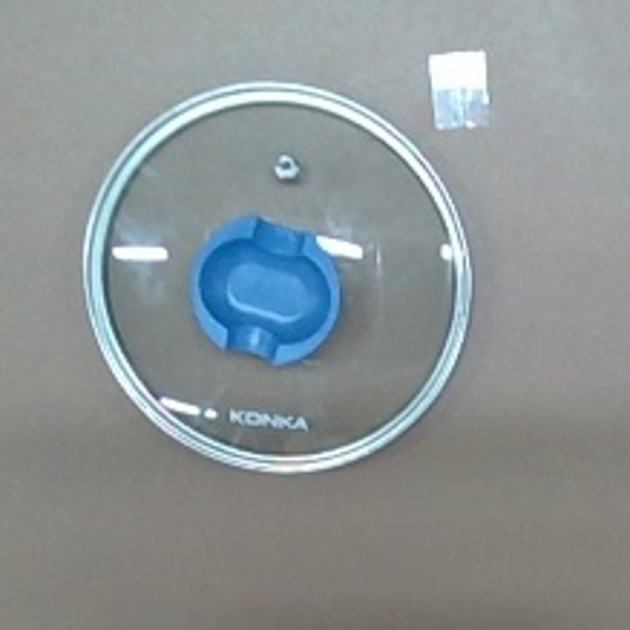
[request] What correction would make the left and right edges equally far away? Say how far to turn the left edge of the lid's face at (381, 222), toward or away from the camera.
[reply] turn it 1 deg toward the camera
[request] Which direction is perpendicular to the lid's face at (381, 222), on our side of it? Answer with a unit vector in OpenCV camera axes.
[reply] [-0.07, 0.09, -0.99]
